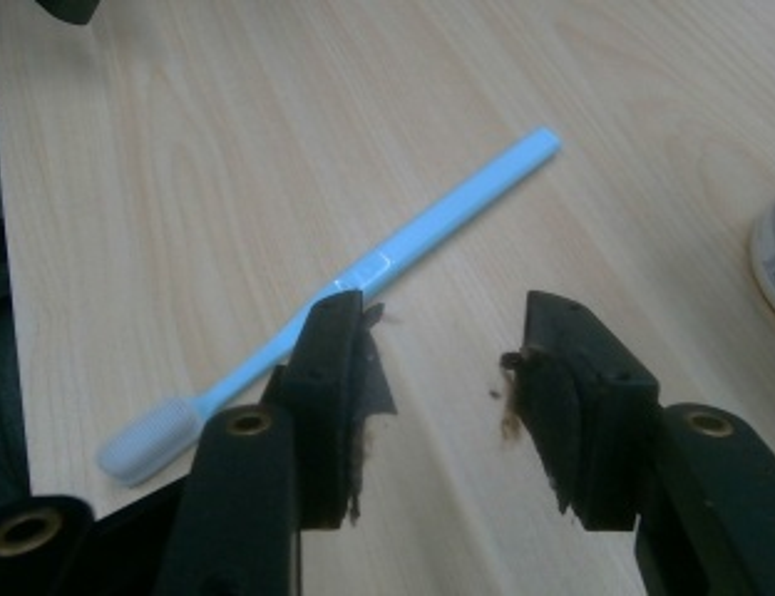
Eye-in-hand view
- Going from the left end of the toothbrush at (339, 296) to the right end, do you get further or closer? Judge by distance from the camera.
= Further.
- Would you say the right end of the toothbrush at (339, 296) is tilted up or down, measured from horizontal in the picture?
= Up.
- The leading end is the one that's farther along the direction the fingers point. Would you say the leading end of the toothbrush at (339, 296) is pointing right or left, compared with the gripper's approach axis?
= Right.
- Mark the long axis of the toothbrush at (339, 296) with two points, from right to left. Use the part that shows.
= (553, 131) and (108, 475)
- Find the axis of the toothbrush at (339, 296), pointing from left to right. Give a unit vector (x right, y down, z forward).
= [0.75, -0.60, 0.28]
